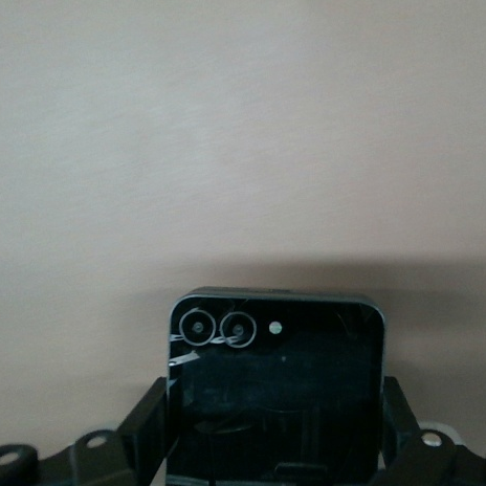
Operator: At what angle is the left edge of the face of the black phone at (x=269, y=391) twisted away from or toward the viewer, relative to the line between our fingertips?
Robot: 1° toward
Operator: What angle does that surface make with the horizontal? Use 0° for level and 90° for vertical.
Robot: 5°
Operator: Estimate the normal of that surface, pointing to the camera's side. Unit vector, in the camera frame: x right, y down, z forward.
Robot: x=-0.14, y=0.01, z=-0.99
